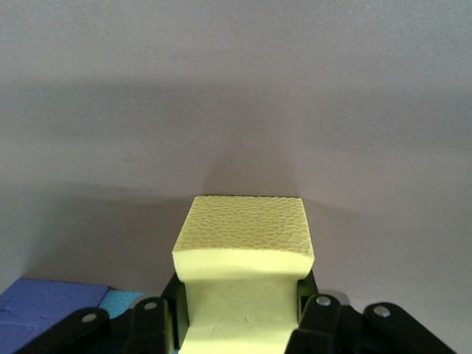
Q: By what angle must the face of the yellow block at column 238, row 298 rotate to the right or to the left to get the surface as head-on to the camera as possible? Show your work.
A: Normal (right, down, forward): x=-0.07, y=0.28, z=-0.96
Result: Turn it 3 deg right.
